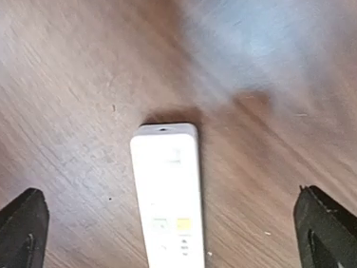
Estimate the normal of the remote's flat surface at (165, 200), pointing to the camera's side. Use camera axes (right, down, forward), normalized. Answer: (-0.08, 0.37, -0.92)
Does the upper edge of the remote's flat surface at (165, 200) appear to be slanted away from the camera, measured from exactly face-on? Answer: no
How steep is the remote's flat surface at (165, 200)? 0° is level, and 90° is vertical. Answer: 1°
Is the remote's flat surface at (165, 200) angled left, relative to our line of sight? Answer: yes
